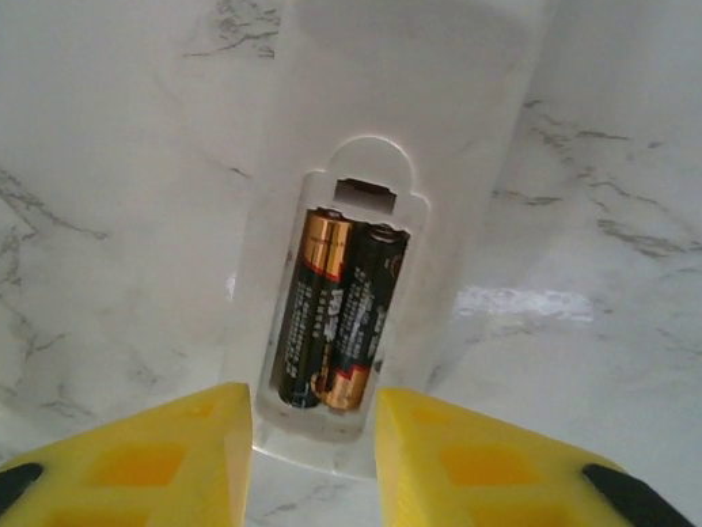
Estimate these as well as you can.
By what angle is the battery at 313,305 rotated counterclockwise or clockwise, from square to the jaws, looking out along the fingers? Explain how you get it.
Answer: Ends: upper 330,209; lower 295,407
Axis, lower to upper (right, down, forward): x=0.18, y=-0.90, z=-0.40
Fingers: x=-0.06, y=-0.51, z=0.86
Result: 9° clockwise.
